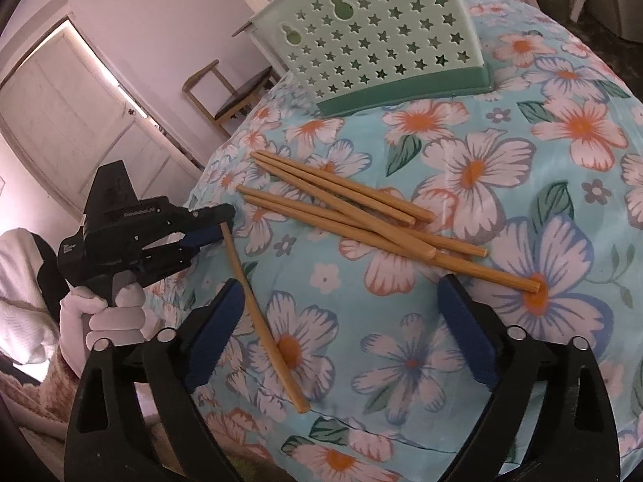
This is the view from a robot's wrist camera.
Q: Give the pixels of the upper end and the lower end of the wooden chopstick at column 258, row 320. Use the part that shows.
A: column 223, row 222 and column 305, row 412
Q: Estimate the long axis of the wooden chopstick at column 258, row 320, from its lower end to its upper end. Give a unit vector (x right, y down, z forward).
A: [-0.46, -0.54, 0.71]
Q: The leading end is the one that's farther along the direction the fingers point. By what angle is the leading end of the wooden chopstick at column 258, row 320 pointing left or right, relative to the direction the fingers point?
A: left by 33°
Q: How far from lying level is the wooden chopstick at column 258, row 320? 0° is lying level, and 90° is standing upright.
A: 2°
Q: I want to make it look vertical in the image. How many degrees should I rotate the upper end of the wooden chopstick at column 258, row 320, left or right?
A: turn it right by 24°
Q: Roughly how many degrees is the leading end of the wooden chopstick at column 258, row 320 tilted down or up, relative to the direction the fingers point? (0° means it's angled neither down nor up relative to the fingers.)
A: up by 18°
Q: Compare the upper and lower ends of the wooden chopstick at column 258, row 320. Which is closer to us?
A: the lower end
